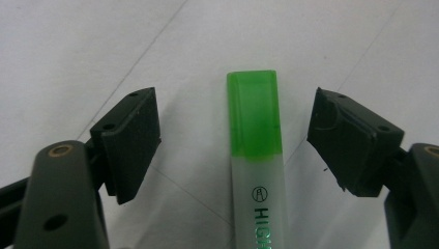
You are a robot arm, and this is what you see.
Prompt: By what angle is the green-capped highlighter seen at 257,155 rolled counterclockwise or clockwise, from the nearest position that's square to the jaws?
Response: Counterclockwise by 4 degrees

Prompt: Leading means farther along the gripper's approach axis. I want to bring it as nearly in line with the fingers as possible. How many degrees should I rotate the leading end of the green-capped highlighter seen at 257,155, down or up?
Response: Turn it down by 70 degrees

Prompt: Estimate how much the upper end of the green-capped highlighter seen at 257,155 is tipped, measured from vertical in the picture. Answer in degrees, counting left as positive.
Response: 4

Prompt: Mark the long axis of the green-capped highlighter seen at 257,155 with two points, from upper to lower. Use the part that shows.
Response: 250,70 and 264,248

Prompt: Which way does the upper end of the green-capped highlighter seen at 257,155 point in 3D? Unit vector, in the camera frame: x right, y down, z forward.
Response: [-0.07, -1.00, 0.05]

